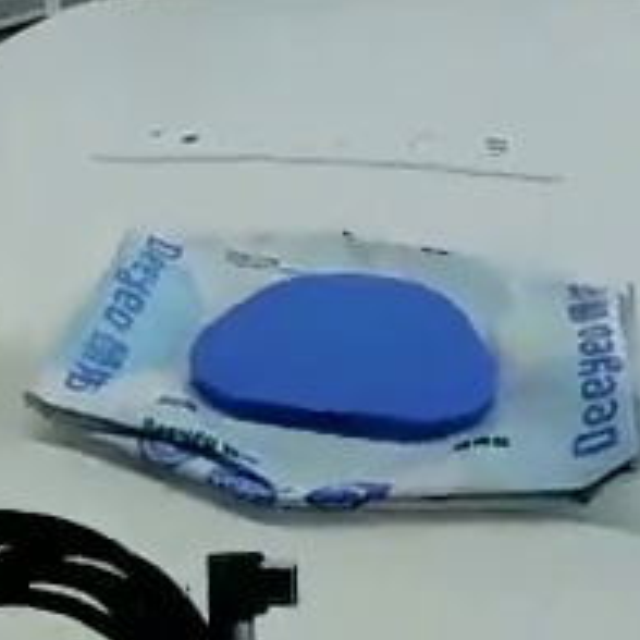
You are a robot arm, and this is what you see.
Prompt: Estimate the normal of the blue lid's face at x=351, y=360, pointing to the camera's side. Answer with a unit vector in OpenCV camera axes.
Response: [-0.09, -0.75, -0.66]

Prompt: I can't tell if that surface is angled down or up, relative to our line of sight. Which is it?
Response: up

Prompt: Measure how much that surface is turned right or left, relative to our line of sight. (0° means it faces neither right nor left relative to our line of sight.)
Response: 5 degrees left

